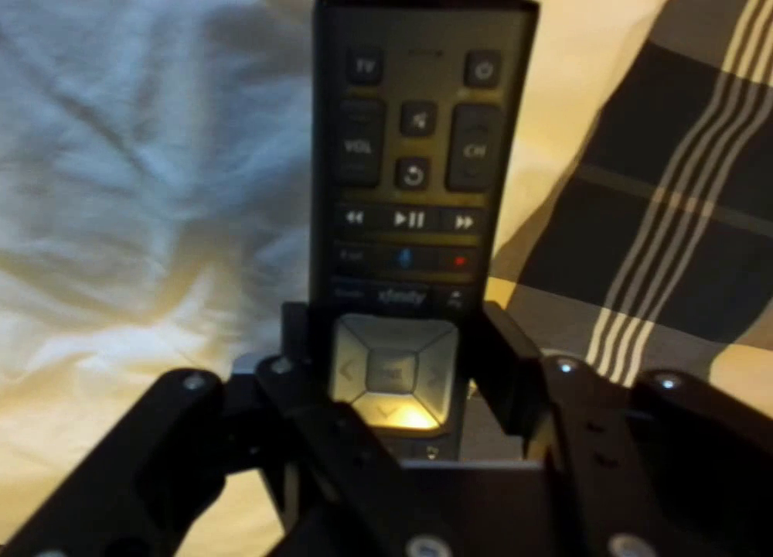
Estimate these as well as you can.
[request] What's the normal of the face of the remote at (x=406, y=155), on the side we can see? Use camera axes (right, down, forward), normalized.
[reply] x=0.10, y=0.38, z=-0.92
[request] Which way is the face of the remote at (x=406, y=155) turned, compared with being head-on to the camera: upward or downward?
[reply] Down
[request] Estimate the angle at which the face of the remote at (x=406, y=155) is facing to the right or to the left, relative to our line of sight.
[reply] 8° right
